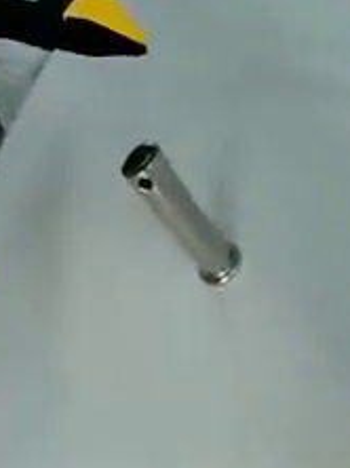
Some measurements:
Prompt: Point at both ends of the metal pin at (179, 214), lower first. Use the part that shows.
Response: (231, 276) and (132, 150)

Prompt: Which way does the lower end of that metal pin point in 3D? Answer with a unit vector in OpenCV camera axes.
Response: x=0.51, y=0.54, z=0.67

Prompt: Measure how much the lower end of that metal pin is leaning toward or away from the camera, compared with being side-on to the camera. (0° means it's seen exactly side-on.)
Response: away by 42 degrees

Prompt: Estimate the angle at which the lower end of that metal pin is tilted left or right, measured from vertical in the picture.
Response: right by 38 degrees

